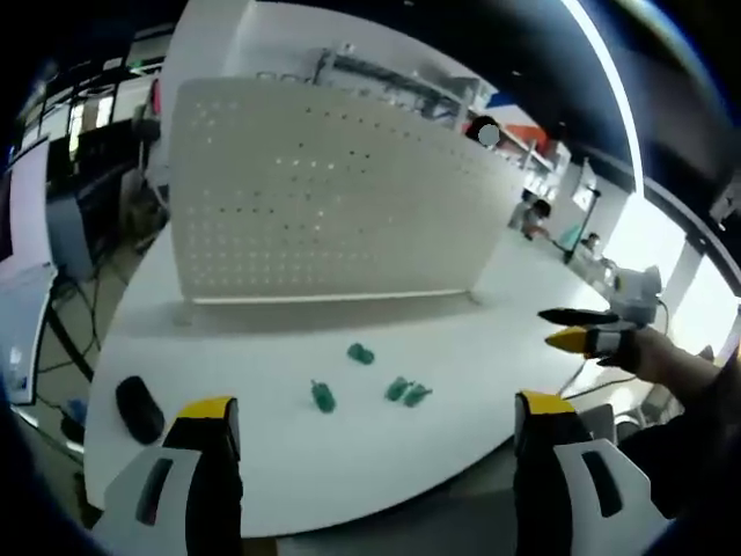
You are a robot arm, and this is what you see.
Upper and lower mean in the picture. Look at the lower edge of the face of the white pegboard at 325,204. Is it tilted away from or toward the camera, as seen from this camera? Away from the camera.
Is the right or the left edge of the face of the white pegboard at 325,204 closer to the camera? The left edge.
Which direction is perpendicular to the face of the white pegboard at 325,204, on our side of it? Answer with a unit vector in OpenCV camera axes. [0.37, 0.59, -0.72]
